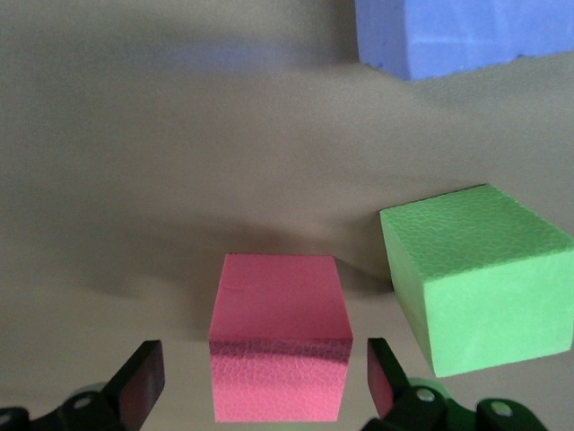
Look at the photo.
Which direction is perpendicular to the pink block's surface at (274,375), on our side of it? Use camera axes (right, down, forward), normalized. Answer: [0.03, 0.46, -0.89]
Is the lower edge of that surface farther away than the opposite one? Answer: yes
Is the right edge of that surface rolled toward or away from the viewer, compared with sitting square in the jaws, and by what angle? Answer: away by 1°
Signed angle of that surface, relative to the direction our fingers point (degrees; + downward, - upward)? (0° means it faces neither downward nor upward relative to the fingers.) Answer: 21
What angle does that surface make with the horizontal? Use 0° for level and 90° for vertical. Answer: 1°
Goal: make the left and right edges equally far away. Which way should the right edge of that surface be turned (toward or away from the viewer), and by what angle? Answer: turn it toward the viewer by 1°
